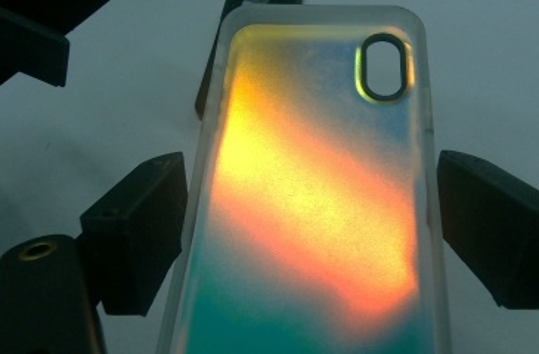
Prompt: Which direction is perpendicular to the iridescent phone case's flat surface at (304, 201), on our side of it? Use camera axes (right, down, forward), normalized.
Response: (-0.10, -0.31, -0.94)

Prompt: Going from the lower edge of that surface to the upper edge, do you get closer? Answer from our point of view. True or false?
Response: false

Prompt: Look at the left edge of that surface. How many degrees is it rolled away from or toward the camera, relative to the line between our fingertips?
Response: away from the camera by 3 deg

